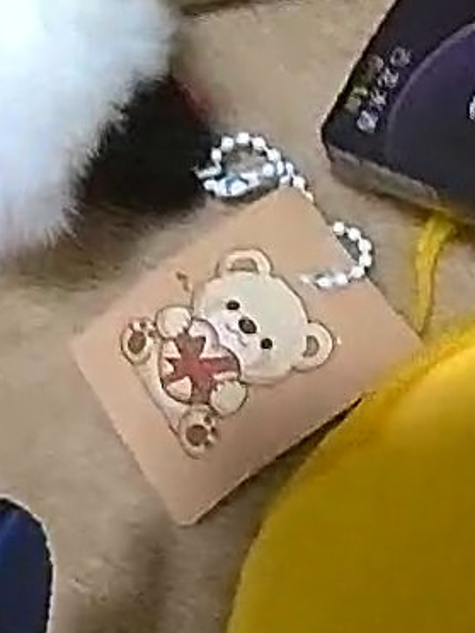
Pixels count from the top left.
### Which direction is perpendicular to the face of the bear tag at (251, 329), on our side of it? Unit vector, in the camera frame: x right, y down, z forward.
(-0.15, -0.30, -0.94)

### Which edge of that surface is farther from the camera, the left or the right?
Left

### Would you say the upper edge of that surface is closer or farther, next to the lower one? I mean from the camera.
Farther

